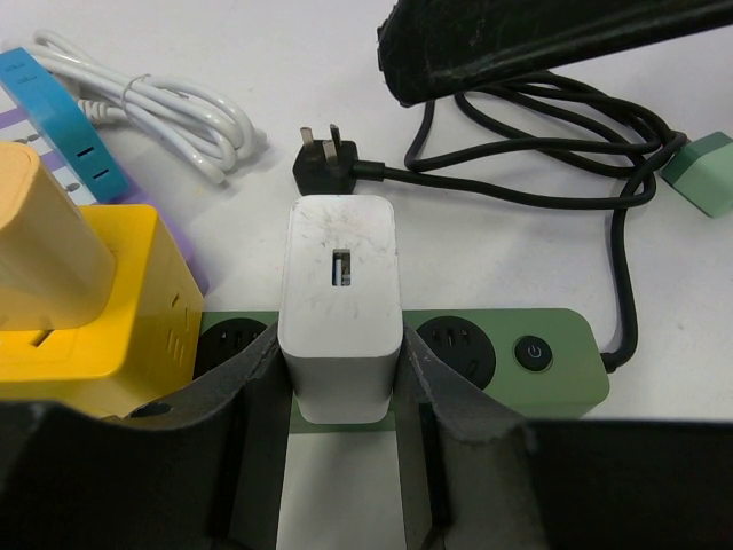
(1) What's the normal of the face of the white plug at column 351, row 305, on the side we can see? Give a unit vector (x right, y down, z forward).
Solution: x=0.05, y=-0.56, z=-0.82
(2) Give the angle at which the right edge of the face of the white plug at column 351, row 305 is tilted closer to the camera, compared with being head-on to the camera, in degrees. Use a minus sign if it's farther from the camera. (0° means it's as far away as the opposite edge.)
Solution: -1
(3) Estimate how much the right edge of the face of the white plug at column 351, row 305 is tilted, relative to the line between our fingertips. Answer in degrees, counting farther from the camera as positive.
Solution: 3
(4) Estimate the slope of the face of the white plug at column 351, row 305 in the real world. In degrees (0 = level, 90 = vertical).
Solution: 1 degree
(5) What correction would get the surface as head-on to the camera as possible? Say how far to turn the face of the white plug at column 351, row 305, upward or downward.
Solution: Turn it down by 30 degrees
